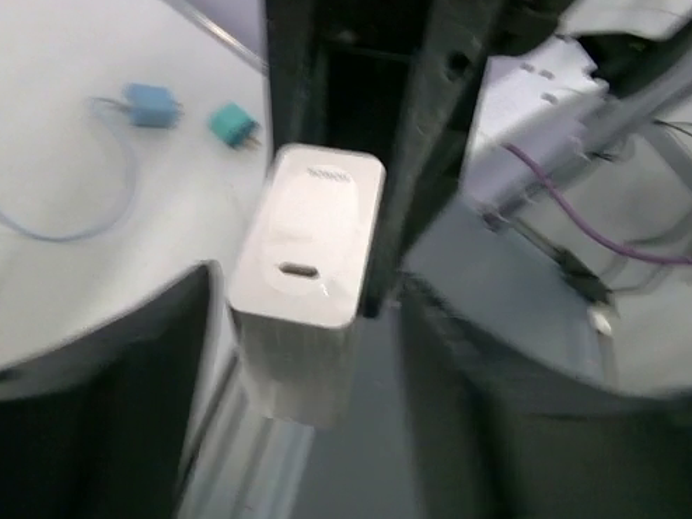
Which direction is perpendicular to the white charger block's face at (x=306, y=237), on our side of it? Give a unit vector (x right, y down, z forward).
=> x=0.04, y=-0.58, z=-0.81
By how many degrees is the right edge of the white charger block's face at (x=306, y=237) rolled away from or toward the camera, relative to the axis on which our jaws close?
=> 1 degree away
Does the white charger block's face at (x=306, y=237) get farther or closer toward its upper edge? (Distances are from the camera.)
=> farther
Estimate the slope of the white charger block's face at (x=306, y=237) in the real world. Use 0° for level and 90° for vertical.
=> 33 degrees
